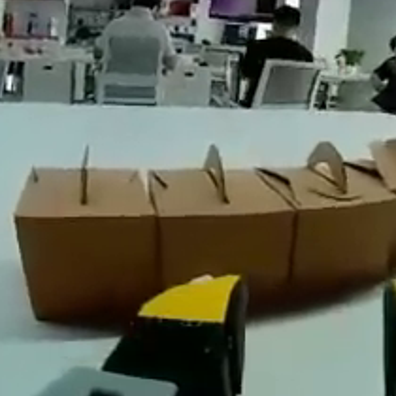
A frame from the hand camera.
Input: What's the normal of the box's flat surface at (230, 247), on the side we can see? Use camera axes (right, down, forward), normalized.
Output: [0.19, 0.38, -0.91]
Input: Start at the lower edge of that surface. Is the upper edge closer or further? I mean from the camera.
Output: closer
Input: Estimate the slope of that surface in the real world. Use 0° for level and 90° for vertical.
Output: 89 degrees
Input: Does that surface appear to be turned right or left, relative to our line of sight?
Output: right
